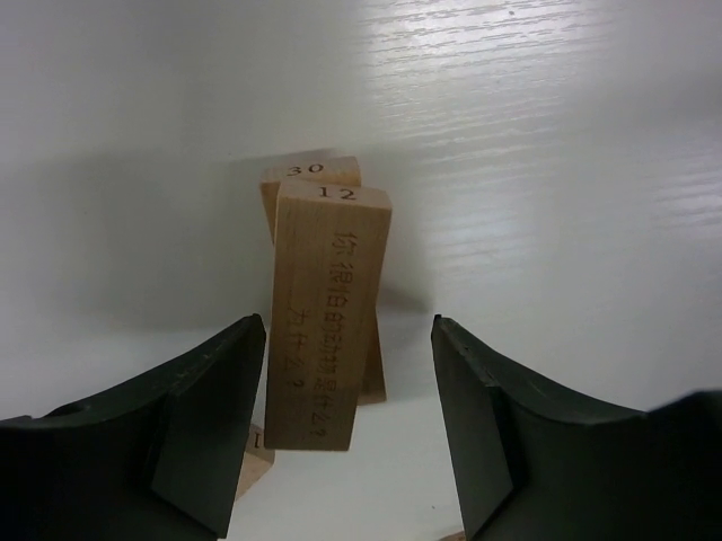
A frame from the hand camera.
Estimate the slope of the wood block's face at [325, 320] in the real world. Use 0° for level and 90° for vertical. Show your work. Normal (right, down, forward): [0.06, 0.42, -0.91]
Up: [0.09, 0.45, -0.89]
Result: 3°
